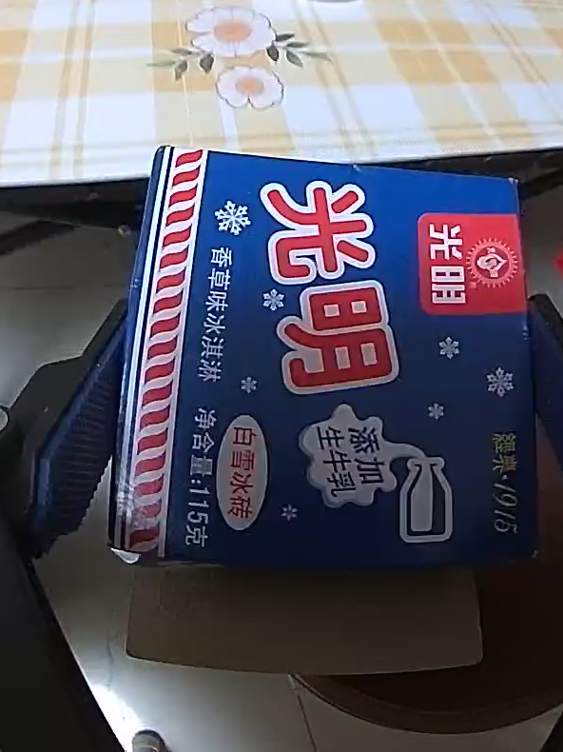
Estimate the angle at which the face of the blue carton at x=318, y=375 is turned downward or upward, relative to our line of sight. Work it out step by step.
Normal (right, down, forward): (0.04, -0.16, -0.99)
Result: 10 degrees up
